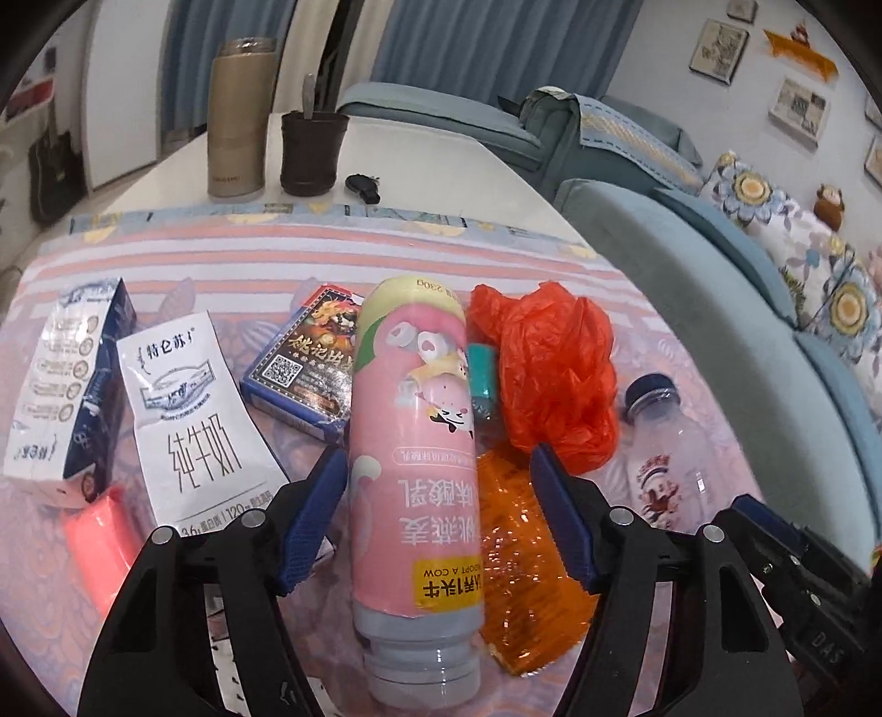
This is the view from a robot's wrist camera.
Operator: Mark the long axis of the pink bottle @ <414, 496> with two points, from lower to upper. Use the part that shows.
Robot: <428, 709> and <410, 275>
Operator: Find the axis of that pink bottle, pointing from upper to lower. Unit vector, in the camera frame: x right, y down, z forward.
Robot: [0.05, 0.88, -0.47]
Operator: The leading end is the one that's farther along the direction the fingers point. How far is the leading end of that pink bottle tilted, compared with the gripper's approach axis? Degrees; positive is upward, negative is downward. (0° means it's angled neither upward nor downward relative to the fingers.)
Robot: 47
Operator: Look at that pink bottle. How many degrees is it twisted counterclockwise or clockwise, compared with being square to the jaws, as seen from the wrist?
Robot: 4° counterclockwise
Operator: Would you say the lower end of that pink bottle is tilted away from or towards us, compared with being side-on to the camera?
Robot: Towards us
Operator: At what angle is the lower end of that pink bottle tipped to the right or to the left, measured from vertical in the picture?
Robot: 2° to the right
